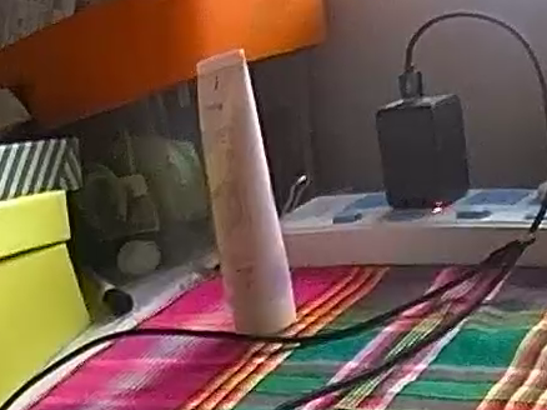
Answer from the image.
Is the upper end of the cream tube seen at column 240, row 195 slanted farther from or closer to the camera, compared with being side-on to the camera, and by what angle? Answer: 8° closer
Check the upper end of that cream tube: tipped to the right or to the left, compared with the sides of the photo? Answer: left
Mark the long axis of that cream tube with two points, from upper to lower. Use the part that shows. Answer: column 218, row 54 and column 269, row 337
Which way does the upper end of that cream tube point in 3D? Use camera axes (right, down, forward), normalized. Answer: (-0.20, -0.97, -0.16)
